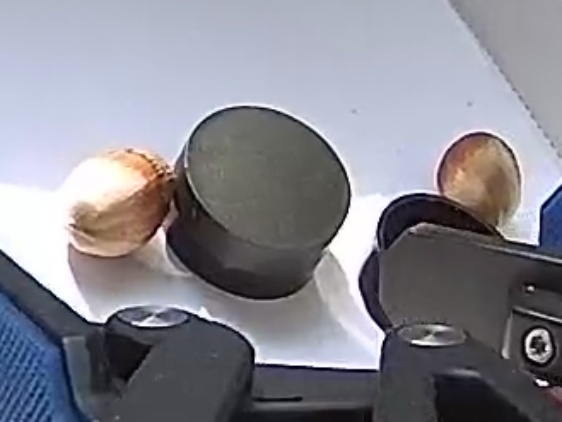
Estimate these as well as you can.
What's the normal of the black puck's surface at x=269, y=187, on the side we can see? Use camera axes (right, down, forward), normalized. (0.37, -0.57, -0.73)
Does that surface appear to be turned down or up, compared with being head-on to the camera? Up
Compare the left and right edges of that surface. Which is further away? Right
